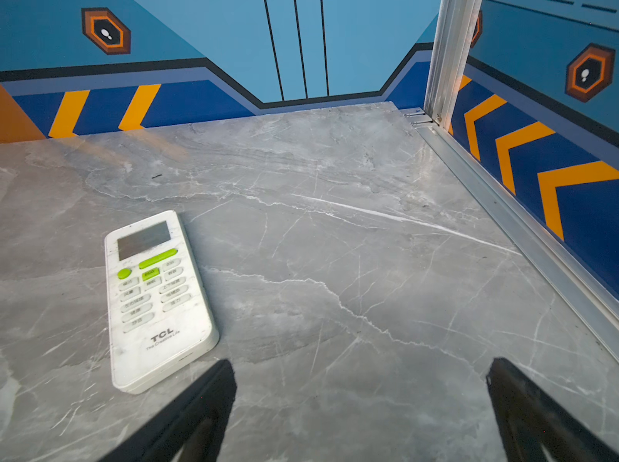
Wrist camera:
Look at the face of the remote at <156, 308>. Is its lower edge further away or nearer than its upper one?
nearer
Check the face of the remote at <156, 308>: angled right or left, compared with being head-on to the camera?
left
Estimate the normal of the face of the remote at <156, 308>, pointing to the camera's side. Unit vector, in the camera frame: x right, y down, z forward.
(-0.13, -0.67, -0.73)
